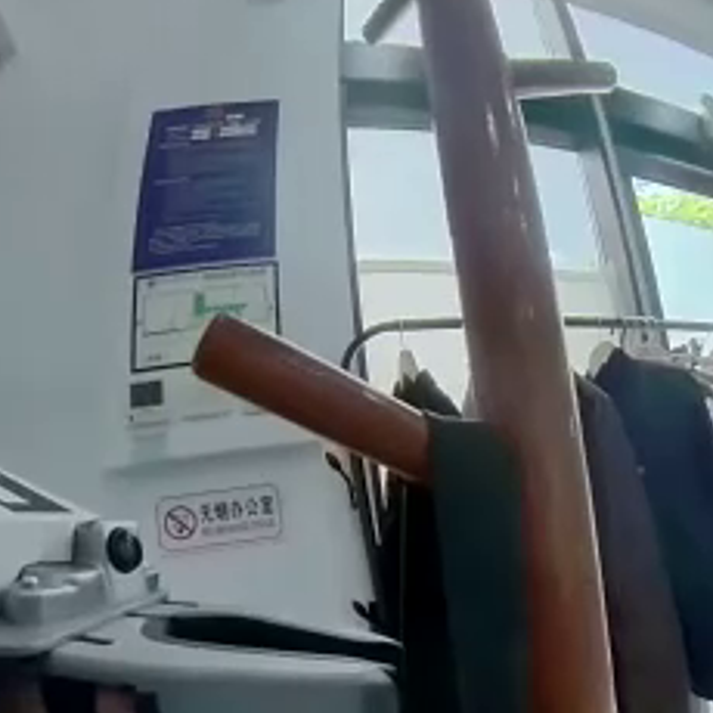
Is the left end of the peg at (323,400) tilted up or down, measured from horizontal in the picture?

up

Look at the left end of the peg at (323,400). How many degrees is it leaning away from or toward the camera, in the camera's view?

toward by 1 degree

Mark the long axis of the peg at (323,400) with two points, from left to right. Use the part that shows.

(199,339) and (437,458)

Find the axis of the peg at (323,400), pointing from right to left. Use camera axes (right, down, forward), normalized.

(-0.88, -0.47, -0.03)

